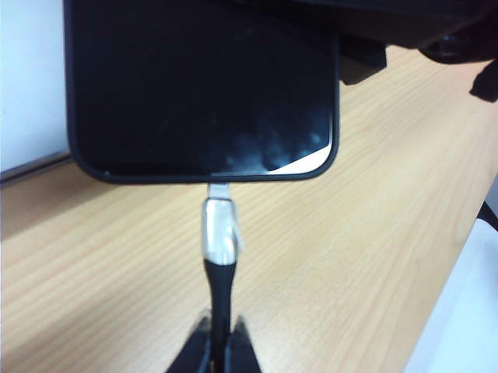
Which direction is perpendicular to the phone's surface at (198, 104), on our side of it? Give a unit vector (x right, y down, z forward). x=0.18, y=-0.02, z=-0.98
